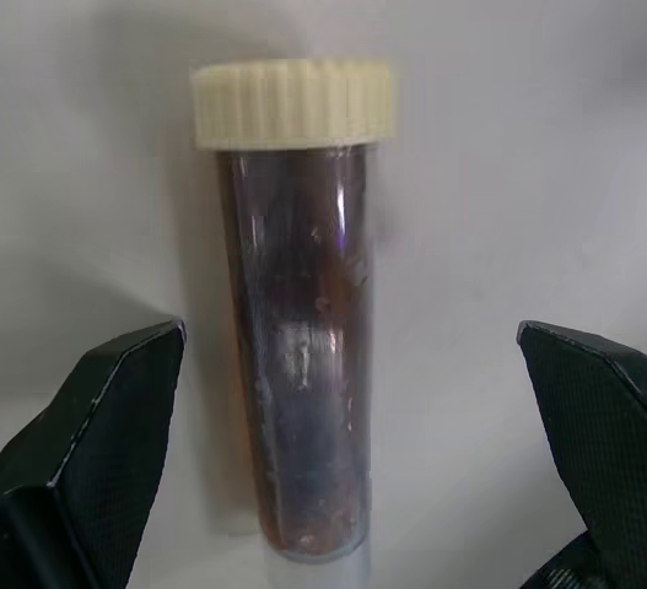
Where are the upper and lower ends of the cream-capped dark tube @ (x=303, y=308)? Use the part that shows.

(x=282, y=60) and (x=324, y=562)

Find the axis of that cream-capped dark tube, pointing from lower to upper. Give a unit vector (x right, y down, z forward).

(-0.06, -0.92, -0.39)

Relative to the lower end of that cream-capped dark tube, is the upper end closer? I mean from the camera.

Yes

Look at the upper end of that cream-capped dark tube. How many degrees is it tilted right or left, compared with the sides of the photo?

Left by 5°

